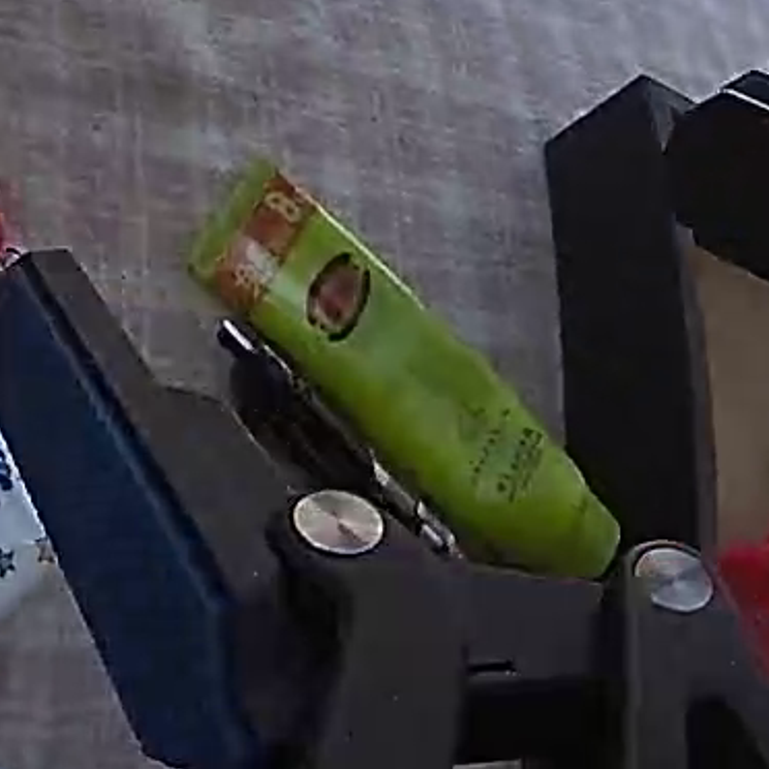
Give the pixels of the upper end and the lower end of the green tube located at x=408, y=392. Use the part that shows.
x=215, y=201 and x=591, y=585
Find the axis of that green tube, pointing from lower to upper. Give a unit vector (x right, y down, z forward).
[-0.69, -0.66, -0.29]
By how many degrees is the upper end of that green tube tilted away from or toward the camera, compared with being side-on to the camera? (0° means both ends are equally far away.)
19° toward.
